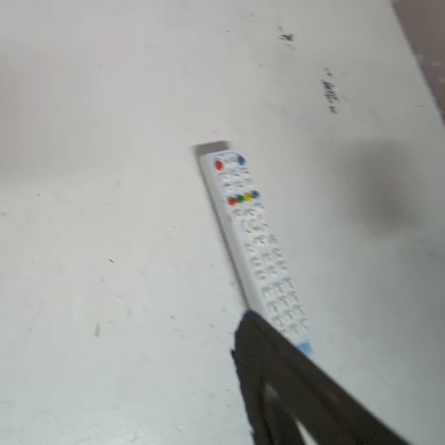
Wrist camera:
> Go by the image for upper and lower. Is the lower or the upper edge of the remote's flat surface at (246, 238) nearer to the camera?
Lower
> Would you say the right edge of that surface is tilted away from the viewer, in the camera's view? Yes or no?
Yes
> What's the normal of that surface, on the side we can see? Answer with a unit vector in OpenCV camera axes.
[0.66, -0.19, -0.73]
